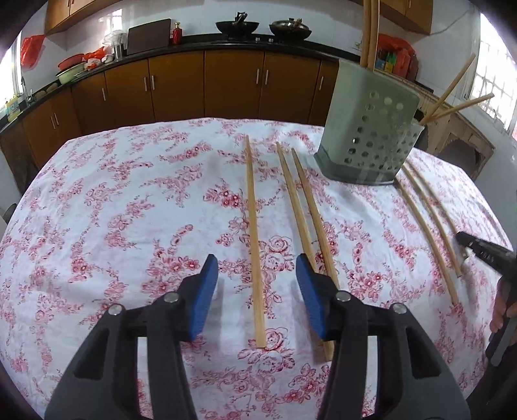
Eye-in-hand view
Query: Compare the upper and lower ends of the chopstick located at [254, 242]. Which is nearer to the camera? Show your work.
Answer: Ends: upper [248, 135]; lower [261, 348]
Axis, lower to upper (right, down, forward): [-0.07, -0.75, 0.66]
Result: The lower end.
